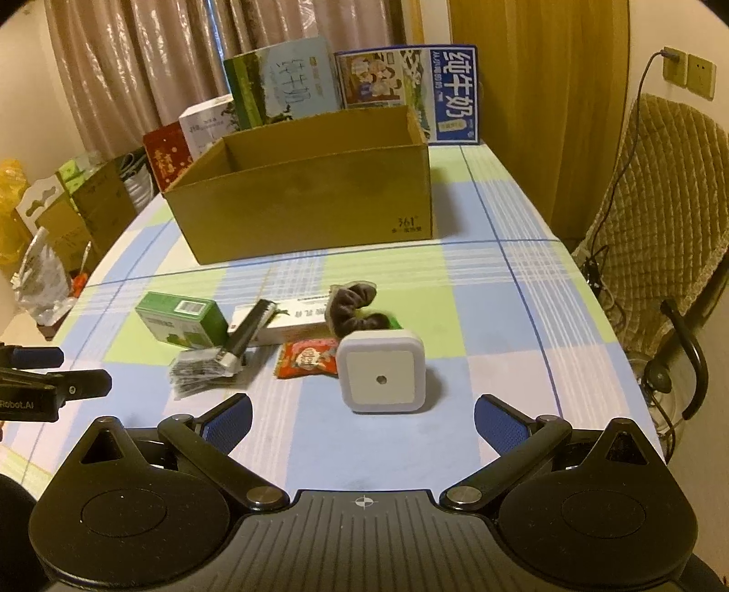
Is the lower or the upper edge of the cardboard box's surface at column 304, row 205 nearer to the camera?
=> The upper edge
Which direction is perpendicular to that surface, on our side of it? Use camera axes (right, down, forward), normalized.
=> (-0.03, 0.72, -0.69)
